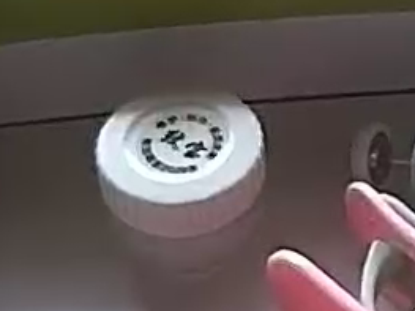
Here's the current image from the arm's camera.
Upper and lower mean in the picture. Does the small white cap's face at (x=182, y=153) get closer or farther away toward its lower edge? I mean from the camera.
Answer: Closer
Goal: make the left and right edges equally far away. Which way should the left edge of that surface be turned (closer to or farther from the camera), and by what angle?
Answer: Turn it 6 degrees closer to the camera
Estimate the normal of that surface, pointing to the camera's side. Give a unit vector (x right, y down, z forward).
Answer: (-0.06, -0.68, -0.73)
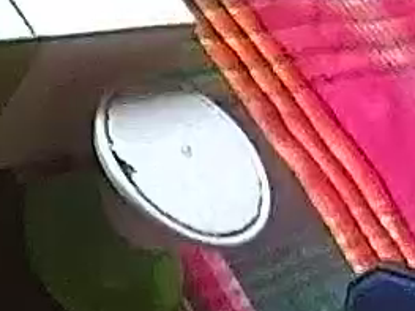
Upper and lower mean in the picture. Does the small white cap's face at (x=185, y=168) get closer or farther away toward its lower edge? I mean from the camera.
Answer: Closer
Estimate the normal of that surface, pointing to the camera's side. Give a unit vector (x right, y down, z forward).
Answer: (0.54, -0.61, -0.58)
